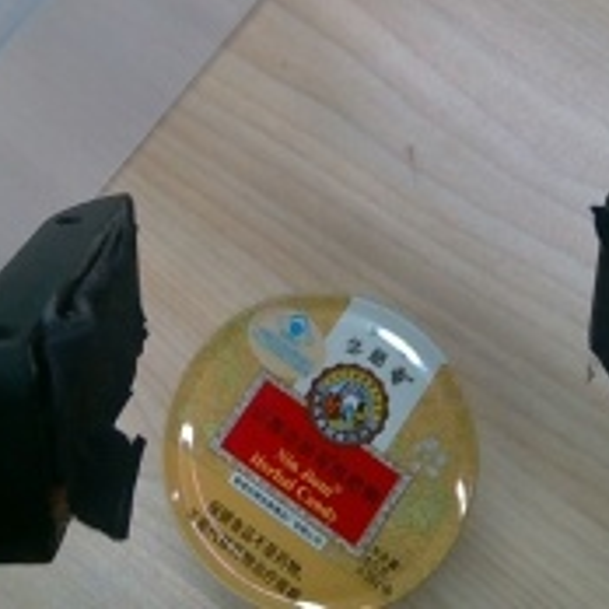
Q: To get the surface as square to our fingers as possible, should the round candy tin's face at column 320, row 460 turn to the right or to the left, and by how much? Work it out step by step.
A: Normal (right, down, forward): x=-0.03, y=-0.10, z=-0.99
Fingers: x=-0.01, y=-0.45, z=0.89
Result: Turn it to the right by 2 deg
